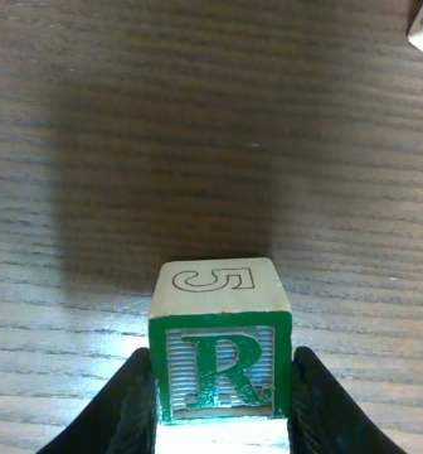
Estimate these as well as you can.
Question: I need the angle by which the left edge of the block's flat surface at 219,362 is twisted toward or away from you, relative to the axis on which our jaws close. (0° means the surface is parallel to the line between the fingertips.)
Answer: 1 deg toward.

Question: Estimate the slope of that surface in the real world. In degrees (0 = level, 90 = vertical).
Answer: 6 deg.

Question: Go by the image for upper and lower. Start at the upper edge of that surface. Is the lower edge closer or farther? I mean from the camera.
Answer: Farther.

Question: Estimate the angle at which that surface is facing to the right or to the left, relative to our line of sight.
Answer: 2 deg right.

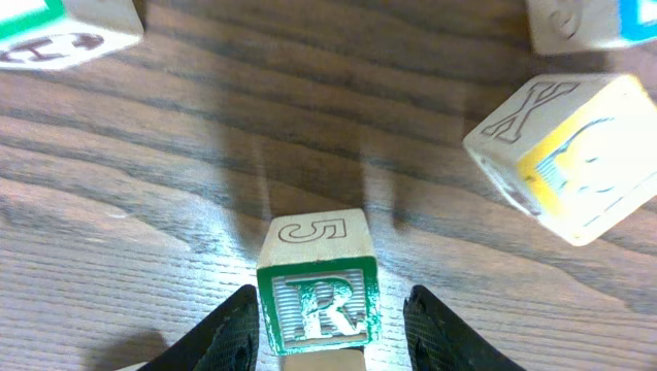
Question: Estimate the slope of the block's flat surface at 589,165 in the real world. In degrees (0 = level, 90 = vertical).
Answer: 0 deg.

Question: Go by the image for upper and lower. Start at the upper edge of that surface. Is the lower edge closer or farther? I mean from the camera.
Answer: Farther.

